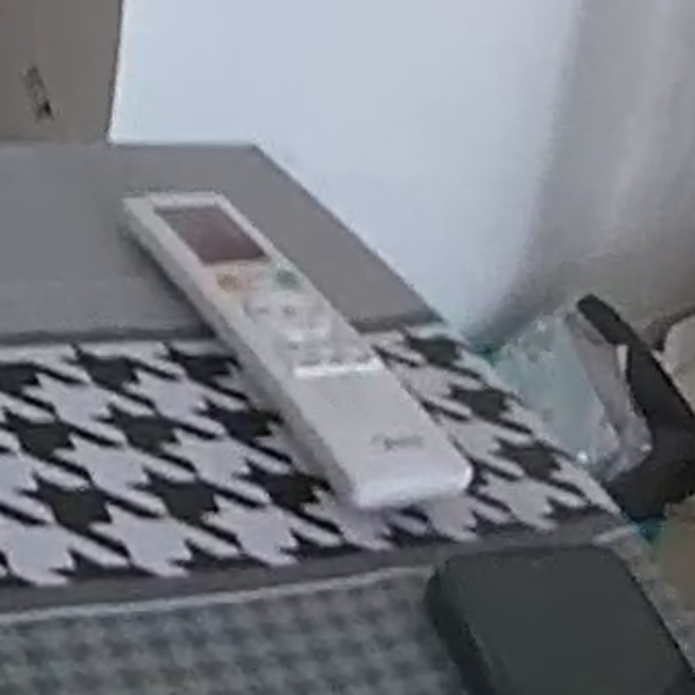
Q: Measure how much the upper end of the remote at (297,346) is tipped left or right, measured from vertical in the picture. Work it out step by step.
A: Ends: upper (147,178); lower (436,522)
Result: left by 40 degrees
